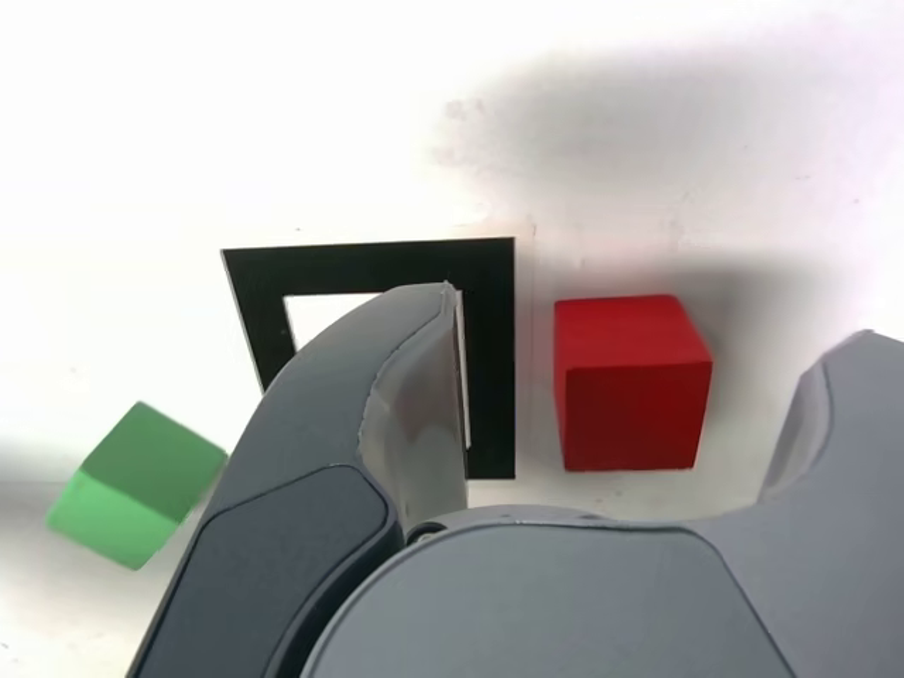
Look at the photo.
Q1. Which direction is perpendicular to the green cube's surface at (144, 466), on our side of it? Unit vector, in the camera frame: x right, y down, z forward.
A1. [0.65, -0.63, -0.42]

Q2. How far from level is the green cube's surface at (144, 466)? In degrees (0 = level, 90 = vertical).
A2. 89°

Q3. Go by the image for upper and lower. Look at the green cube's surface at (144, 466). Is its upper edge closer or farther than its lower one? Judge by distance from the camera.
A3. farther

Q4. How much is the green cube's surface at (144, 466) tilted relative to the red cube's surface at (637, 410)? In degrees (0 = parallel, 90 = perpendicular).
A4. 90°

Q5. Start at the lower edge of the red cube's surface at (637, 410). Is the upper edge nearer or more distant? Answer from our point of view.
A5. nearer

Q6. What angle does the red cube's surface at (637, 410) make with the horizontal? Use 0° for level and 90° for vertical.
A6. 1°

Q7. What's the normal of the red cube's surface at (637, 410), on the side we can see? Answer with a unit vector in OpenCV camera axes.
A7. [-0.06, 0.51, -0.86]

